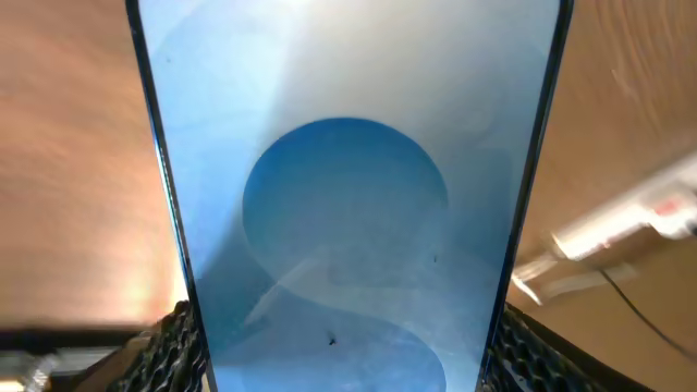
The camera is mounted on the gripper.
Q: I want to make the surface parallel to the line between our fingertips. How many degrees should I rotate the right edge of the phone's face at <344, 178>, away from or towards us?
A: Turn it away from us by 1 deg.
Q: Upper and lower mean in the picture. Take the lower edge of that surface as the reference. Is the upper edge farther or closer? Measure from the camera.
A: Closer.
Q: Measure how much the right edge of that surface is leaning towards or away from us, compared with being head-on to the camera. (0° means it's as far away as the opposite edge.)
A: Towards by 2 deg.
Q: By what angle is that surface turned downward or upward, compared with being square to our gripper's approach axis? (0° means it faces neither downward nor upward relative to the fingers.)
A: Up by 5 deg.
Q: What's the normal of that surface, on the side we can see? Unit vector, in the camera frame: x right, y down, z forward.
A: (-0.02, 0.35, -0.94)
